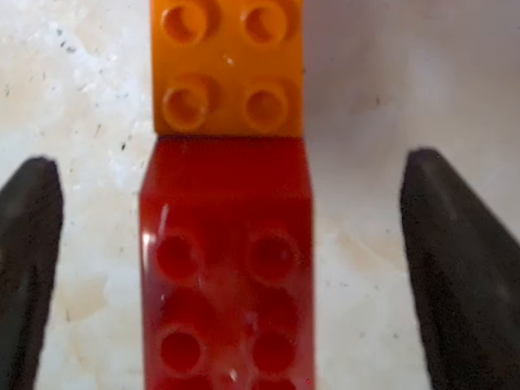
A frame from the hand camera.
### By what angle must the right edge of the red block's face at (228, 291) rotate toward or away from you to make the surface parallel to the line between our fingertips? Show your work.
Normal (right, down, forward): (0.04, 0.50, -0.86)
Line between the fingertips: (1.00, -0.01, 0.06)
Result: turn it 1 degree away from me

